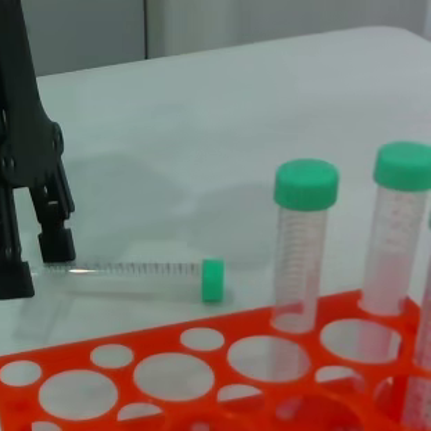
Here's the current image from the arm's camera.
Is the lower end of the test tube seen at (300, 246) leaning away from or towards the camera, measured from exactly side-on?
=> away from the camera
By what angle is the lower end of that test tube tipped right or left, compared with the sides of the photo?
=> 4° left
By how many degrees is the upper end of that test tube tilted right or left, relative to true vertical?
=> 2° left
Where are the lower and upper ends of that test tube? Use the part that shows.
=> (293, 332) and (307, 159)
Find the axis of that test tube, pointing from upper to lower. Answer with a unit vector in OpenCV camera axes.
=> (0.00, 0.85, 0.52)
